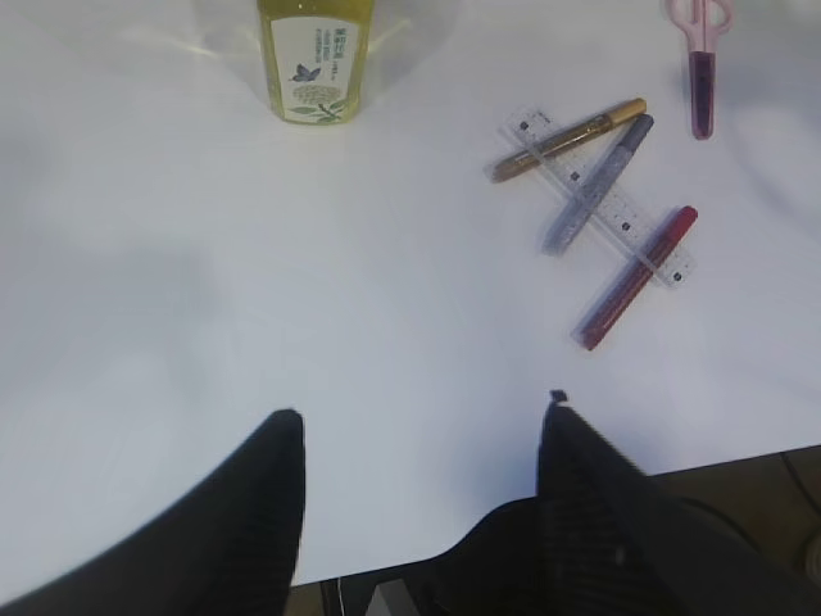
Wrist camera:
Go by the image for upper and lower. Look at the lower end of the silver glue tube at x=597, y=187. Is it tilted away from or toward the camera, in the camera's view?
toward
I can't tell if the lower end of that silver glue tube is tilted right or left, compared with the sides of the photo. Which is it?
left
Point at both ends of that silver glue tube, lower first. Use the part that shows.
x=548, y=253 and x=650, y=115
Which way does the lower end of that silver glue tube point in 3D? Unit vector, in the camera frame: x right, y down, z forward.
x=-0.60, y=0.78, z=-0.15
